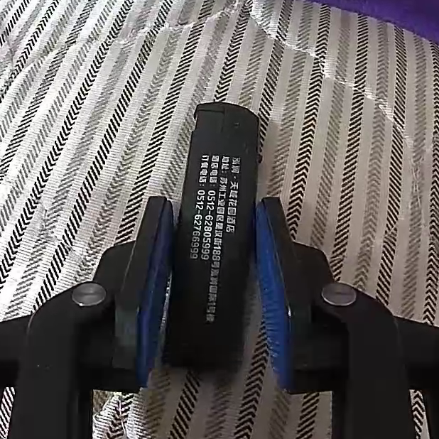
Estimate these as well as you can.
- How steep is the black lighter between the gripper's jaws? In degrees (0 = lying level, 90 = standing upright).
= 1 deg.
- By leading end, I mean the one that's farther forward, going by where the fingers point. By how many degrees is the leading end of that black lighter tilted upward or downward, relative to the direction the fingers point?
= Up by 43 deg.
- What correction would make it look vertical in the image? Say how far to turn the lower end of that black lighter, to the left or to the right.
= Turn it right by 7 deg.
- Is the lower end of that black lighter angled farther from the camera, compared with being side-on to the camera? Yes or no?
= No.
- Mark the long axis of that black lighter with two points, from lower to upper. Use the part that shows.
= (197, 371) and (229, 103)
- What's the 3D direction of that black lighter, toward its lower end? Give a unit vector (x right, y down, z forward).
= [-0.11, 0.95, -0.30]
